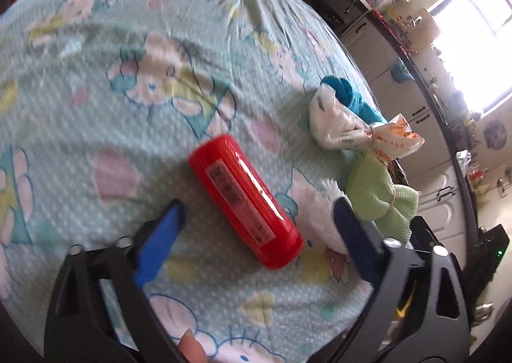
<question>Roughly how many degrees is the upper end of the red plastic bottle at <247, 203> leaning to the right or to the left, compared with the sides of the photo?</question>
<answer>37 degrees left</answer>
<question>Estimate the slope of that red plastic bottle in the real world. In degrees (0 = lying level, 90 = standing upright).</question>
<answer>2 degrees</answer>
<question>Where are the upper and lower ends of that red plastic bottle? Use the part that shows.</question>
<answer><205, 143> and <291, 260></answer>
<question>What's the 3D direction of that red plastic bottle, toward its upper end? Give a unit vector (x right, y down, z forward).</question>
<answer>(-0.58, -0.81, -0.07)</answer>
